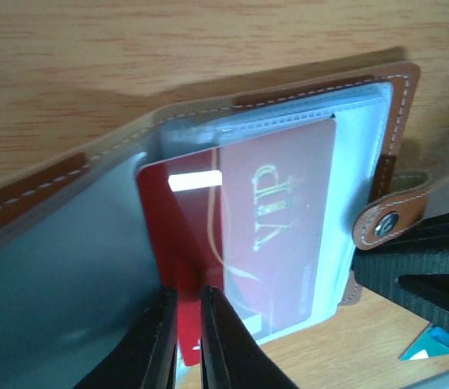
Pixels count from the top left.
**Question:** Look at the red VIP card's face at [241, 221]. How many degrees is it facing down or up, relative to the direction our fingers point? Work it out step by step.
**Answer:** Normal (right, down, forward): [0.42, 0.45, -0.79]
Fingers: [-0.09, -0.44, 0.89]
Result: Down by 2 degrees.

